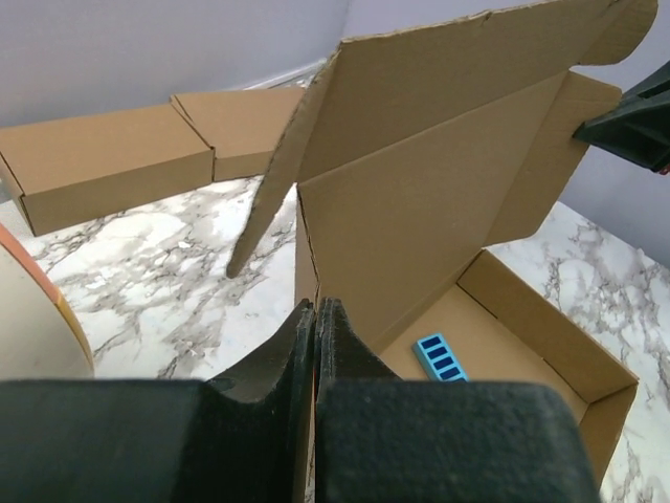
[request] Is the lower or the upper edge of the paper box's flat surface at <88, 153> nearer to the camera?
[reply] lower
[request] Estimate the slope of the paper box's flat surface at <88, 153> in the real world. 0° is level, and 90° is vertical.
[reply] 1 degree
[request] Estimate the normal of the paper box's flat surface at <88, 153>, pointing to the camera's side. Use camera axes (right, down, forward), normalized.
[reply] x=0.29, y=-0.63, z=-0.72
